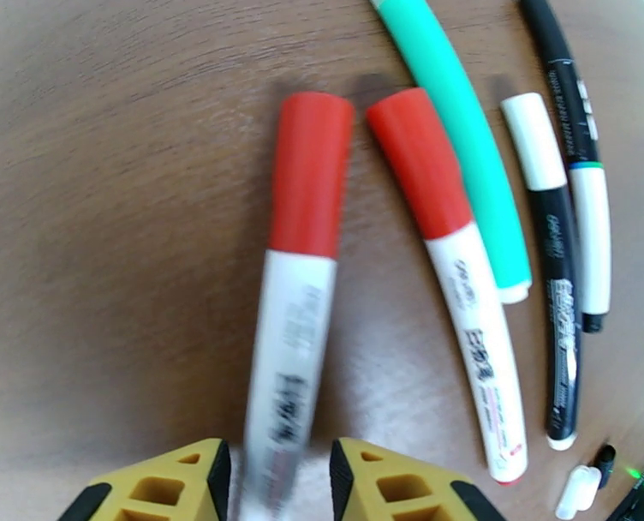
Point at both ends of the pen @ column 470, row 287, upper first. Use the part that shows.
column 390, row 96 and column 508, row 484
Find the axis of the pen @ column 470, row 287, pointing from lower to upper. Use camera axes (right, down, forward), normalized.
x=-0.42, y=-0.89, z=-0.17
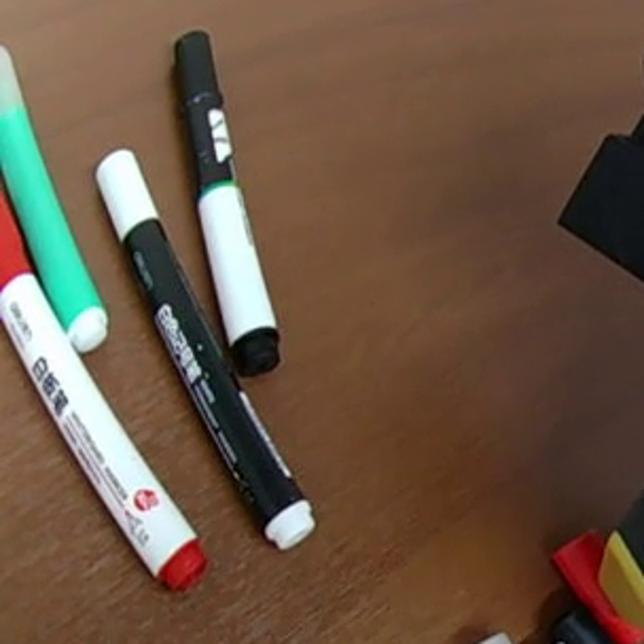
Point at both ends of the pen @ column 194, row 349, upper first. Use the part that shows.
column 112, row 153 and column 299, row 542
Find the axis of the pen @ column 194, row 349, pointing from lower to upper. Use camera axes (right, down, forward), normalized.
x=-0.49, y=-0.79, z=0.36
